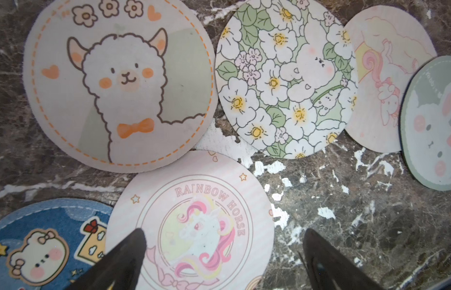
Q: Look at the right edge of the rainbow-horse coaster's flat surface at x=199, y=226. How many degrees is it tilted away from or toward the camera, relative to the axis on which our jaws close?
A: Away by 10°
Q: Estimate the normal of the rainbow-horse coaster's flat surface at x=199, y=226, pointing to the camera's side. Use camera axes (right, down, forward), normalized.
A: (0.17, 0.03, -0.98)
